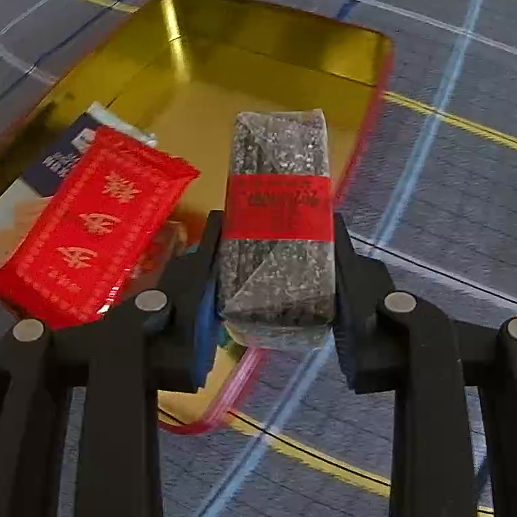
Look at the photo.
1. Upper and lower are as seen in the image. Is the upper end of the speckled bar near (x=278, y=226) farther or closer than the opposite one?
Farther.
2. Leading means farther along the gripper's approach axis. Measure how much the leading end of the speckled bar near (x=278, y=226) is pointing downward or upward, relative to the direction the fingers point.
Up by 37°.
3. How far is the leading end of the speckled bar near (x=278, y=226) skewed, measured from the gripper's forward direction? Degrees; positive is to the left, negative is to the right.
-2
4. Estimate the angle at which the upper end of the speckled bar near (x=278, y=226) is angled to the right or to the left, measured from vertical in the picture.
Right by 1°.
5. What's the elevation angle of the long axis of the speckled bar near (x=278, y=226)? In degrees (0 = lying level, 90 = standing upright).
4°.
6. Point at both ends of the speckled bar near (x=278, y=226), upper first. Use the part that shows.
(x=280, y=108) and (x=275, y=344)
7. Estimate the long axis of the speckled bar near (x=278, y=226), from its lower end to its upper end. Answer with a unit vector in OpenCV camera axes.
x=0.04, y=-0.95, z=0.32
